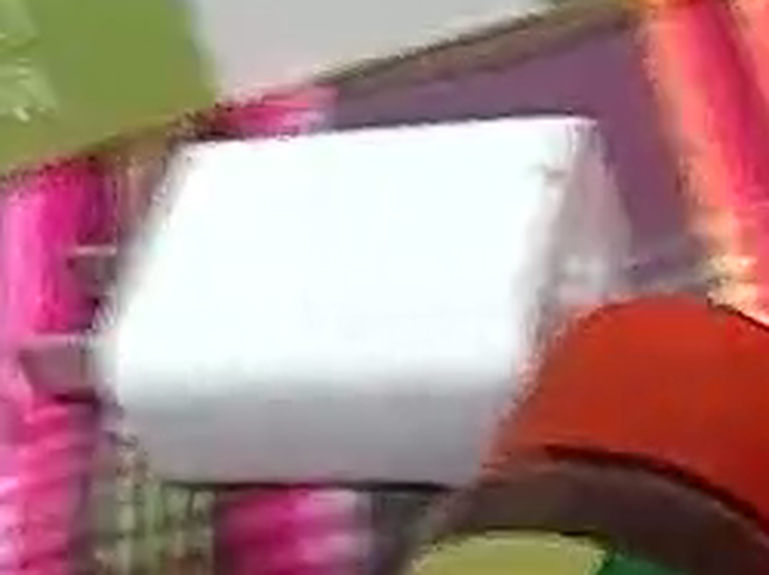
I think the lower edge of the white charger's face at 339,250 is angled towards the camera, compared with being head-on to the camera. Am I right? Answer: yes
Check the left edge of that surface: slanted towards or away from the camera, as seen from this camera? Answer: away
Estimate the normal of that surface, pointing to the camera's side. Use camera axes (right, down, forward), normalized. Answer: (-0.28, -0.66, -0.69)
